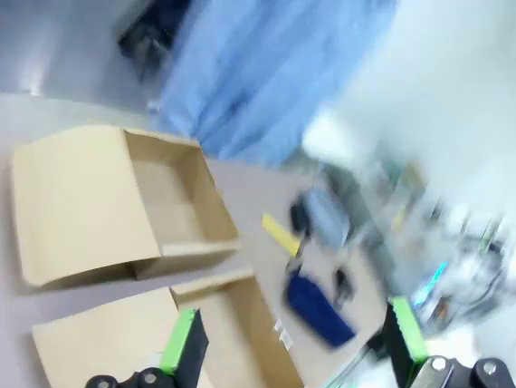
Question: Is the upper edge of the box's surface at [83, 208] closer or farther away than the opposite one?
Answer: Farther away.

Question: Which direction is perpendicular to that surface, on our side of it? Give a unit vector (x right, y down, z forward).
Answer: (0.52, -0.49, -0.70)

